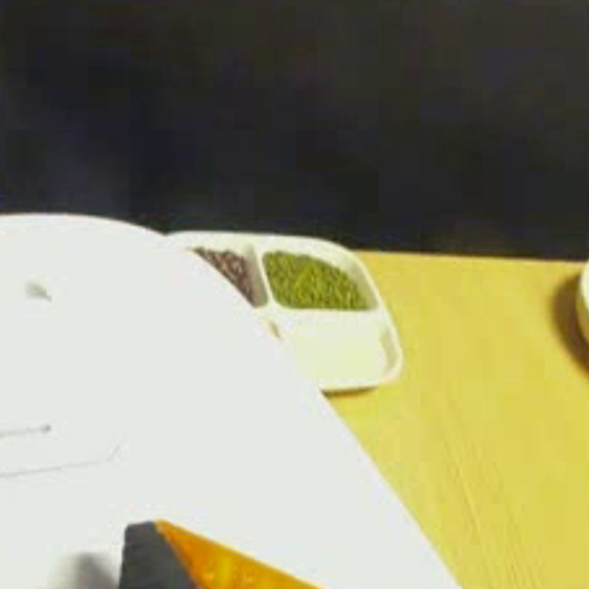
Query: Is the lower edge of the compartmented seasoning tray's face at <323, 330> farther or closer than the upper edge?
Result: closer
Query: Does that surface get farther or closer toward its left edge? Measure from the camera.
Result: closer
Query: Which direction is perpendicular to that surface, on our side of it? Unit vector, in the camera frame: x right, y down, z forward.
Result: x=0.27, y=-0.75, z=-0.60
